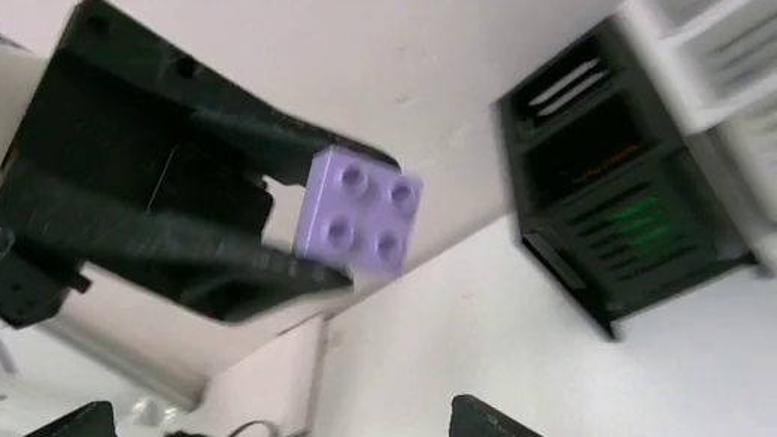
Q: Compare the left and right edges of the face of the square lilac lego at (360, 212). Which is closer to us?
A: left
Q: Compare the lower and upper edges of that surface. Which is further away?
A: upper
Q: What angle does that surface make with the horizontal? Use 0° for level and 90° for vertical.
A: 67 deg
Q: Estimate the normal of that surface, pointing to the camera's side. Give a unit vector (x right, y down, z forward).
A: x=0.21, y=-0.17, z=-0.96
